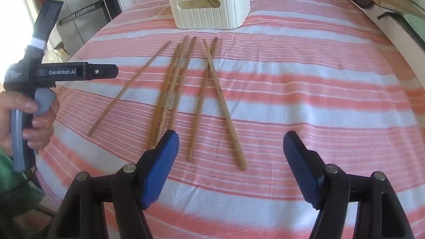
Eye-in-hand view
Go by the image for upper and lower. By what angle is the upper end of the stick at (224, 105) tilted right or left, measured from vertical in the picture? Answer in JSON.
{"direction": "left", "degrees": 18}
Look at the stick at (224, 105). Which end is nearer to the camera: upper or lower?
The lower end.
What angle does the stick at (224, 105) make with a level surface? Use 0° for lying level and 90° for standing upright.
2 degrees.
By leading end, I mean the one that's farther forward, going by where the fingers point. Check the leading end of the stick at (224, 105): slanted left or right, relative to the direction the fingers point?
Left.
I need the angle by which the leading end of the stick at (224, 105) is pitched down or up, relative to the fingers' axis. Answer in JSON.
{"direction": "up", "degrees": 31}
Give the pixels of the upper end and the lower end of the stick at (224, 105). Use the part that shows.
(203, 39) and (245, 170)
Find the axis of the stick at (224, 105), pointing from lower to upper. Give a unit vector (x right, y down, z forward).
x=-0.20, y=-0.81, z=0.55
